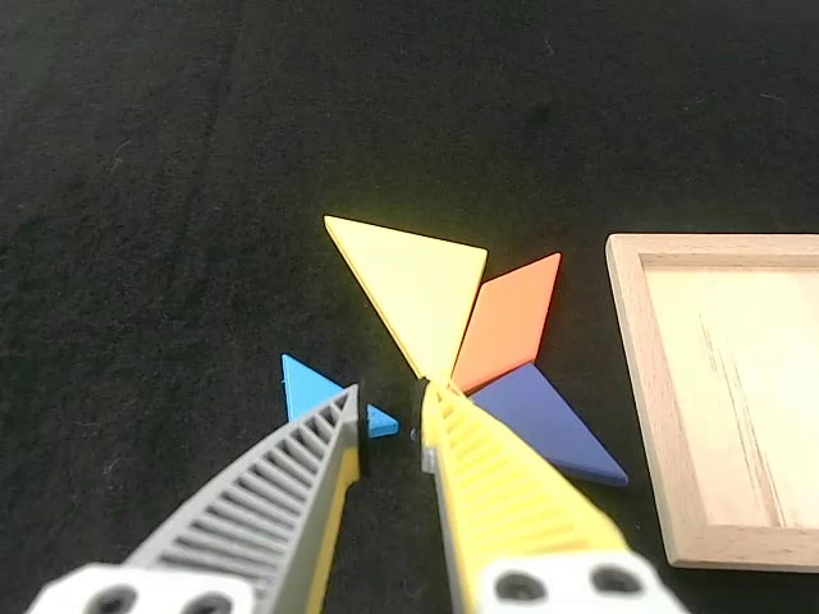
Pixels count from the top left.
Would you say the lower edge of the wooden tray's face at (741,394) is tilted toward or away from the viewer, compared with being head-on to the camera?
toward the viewer
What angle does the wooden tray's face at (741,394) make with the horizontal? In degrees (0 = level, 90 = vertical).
1°
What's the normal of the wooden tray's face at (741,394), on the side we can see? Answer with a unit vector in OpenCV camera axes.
[0.00, -0.54, -0.84]
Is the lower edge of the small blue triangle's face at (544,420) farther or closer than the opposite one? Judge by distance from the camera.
closer
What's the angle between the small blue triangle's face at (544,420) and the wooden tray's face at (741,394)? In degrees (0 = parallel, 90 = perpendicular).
3°
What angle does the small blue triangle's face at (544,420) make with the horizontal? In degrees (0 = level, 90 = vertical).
3°
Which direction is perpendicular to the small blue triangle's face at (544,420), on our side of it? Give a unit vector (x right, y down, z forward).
[0.04, -0.56, -0.82]
